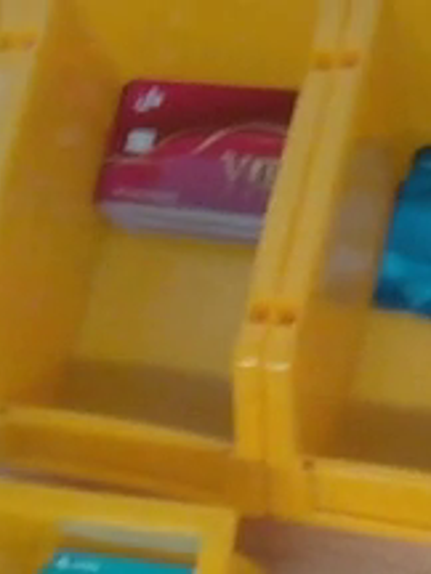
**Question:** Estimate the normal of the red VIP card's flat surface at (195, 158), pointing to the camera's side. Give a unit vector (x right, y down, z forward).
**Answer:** (-0.30, -0.39, -0.87)

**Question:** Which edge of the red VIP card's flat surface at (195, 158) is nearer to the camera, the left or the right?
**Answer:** Right

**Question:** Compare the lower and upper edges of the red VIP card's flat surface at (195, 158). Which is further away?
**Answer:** Upper

